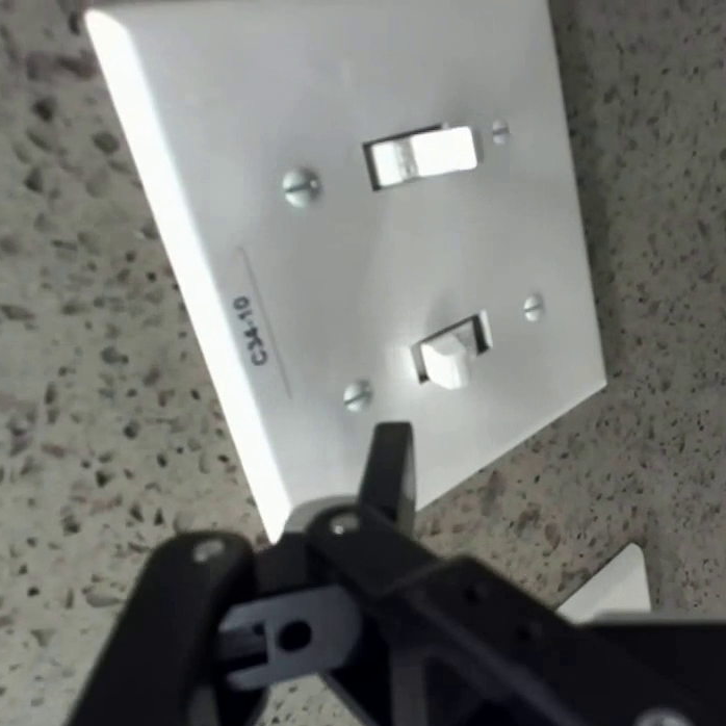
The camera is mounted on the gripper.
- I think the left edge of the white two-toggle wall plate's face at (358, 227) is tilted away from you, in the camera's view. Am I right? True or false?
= false
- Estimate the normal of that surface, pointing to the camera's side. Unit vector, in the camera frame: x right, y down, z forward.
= (0.60, 0.10, -0.80)
